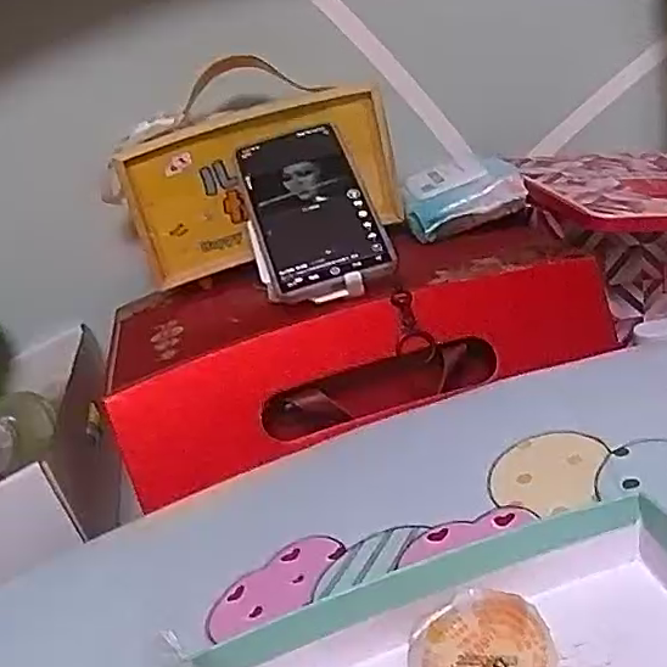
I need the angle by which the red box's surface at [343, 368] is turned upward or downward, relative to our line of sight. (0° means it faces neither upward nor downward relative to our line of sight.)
up by 2°
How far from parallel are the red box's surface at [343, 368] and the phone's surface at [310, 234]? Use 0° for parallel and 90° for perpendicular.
31°
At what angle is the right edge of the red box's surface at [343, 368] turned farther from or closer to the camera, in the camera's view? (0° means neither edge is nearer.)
farther by 8°
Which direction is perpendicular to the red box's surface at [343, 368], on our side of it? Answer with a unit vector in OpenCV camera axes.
[0.12, -0.08, -0.99]
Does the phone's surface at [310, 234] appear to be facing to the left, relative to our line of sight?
yes
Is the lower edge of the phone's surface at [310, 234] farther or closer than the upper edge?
closer
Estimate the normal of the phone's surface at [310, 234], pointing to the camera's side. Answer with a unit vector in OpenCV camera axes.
[-0.13, -0.52, -0.84]
